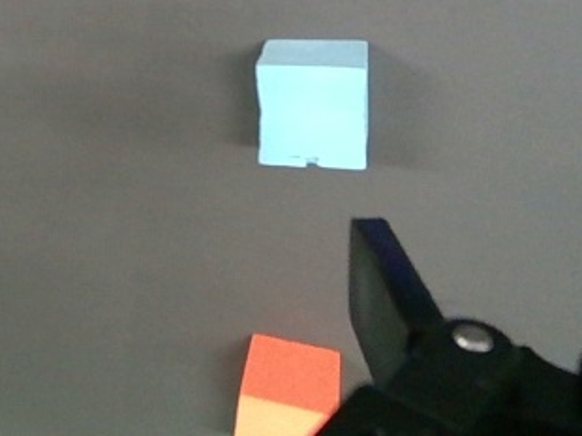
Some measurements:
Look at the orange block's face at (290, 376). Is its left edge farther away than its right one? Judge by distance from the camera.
Nope
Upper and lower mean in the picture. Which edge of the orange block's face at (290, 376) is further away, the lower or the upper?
Upper
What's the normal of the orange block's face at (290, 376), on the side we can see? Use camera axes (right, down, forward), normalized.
(0.11, -0.85, -0.51)
